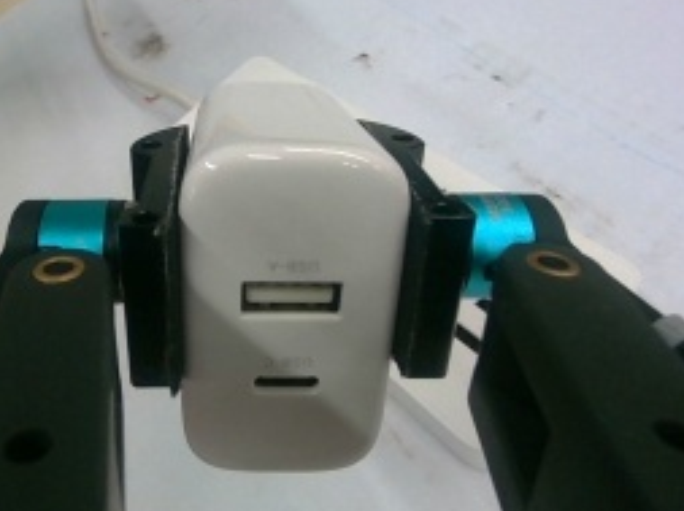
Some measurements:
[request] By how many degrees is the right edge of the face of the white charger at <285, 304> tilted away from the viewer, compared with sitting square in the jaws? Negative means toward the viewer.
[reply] -1
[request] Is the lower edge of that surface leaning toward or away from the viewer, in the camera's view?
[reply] away
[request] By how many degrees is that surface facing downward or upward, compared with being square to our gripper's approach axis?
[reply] down by 2°
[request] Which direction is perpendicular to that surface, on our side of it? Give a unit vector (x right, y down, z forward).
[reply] x=0.17, y=0.42, z=-0.89
